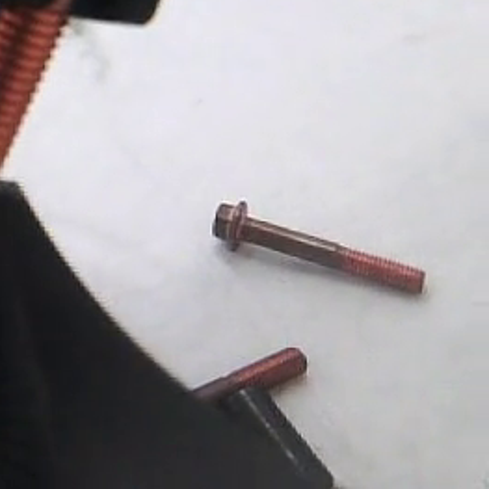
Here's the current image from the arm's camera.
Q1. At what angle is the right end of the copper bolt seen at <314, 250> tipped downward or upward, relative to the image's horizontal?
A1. Down by 17°.

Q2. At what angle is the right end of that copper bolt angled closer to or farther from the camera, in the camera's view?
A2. Closer by 6°.

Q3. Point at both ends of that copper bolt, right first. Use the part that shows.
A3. <423, 283> and <214, 219>

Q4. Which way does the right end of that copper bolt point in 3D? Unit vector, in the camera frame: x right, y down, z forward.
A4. (0.95, 0.27, -0.17)

